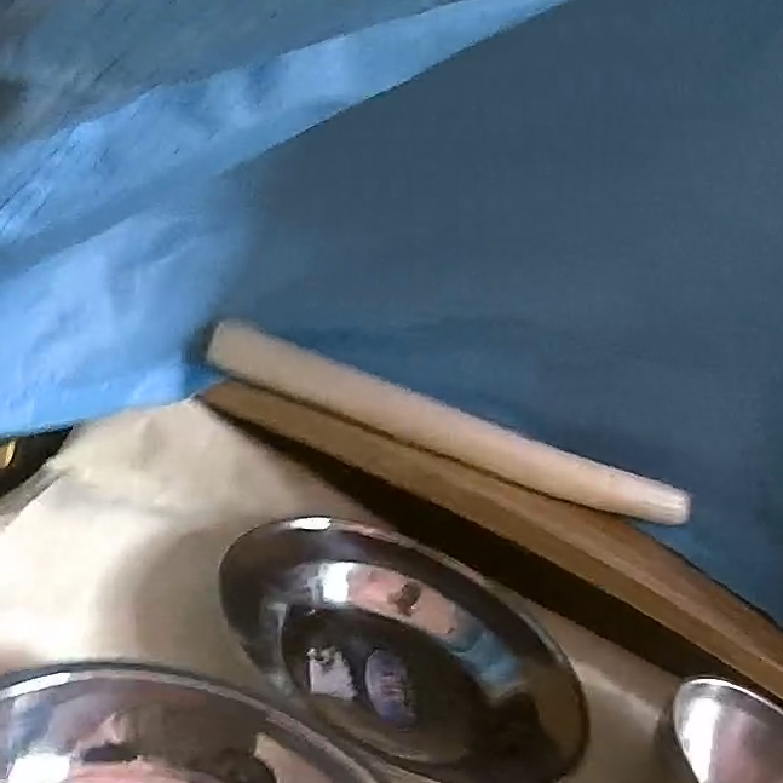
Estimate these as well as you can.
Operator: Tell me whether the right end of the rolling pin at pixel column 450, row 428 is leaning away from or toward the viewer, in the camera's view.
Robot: away
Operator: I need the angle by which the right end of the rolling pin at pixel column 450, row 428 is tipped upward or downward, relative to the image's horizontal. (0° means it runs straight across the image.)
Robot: 21 degrees down
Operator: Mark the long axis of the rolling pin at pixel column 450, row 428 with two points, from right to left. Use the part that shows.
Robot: column 683, row 531 and column 208, row 348
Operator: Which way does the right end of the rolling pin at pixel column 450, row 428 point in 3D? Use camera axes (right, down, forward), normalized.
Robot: (0.94, 0.31, 0.16)
